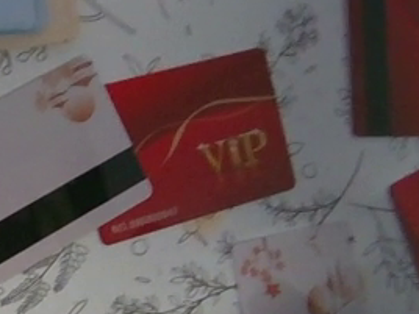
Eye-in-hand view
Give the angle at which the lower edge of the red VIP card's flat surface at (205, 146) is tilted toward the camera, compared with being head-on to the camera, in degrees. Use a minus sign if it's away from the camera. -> 12
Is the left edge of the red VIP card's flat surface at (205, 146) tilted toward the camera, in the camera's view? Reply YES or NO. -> YES
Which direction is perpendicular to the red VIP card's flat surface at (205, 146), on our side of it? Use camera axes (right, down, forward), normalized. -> (0.66, -0.15, -0.74)
